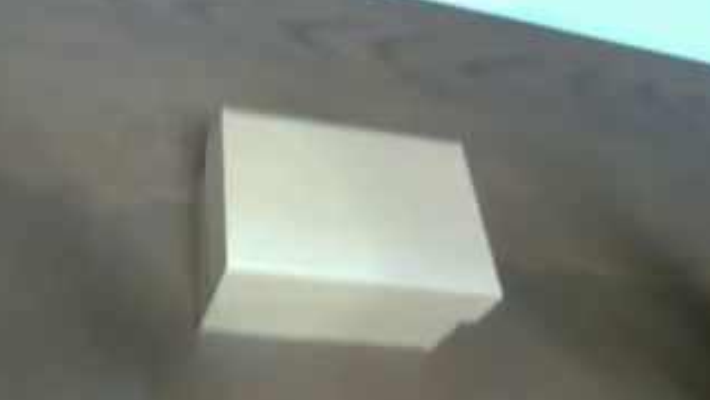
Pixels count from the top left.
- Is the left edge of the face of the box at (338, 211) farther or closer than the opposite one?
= Closer
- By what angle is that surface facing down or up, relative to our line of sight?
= Up by 37°
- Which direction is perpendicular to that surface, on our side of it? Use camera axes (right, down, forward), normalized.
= x=0.37, y=-0.57, z=-0.74
